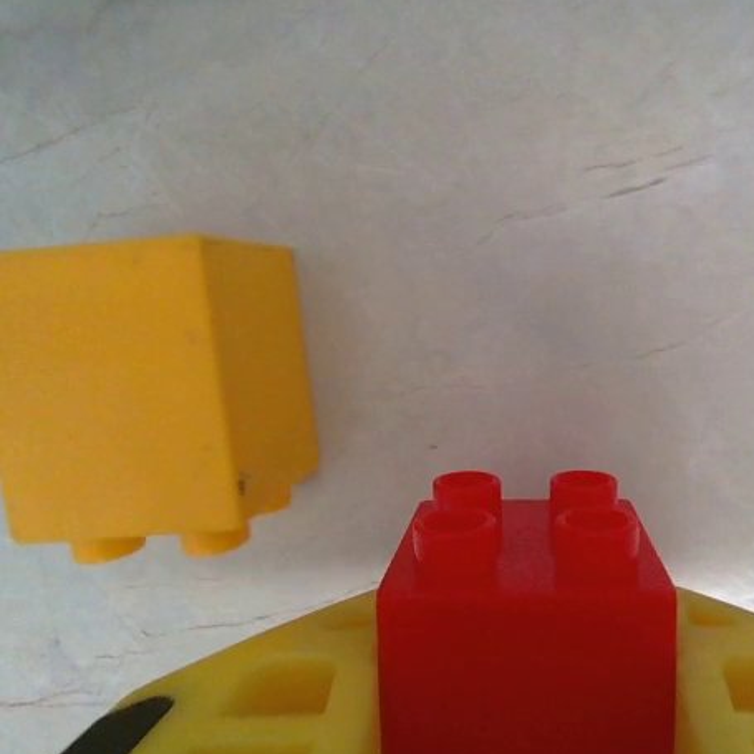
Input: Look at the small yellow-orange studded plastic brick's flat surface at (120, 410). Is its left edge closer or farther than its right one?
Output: farther
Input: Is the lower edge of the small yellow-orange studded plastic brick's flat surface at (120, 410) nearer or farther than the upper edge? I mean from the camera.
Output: farther
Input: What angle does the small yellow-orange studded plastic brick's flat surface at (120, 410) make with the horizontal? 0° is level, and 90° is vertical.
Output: 2°
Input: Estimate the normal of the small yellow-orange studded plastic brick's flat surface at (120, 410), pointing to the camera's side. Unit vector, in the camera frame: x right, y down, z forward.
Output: (-0.22, 0.13, -0.97)
